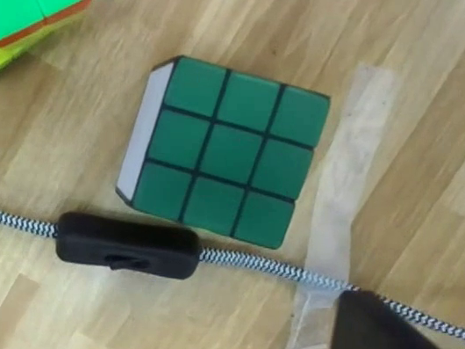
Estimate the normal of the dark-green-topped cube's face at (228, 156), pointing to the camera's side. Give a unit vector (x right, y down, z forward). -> (0.30, 0.07, -0.95)
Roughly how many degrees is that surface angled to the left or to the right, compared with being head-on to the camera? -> 17 deg right
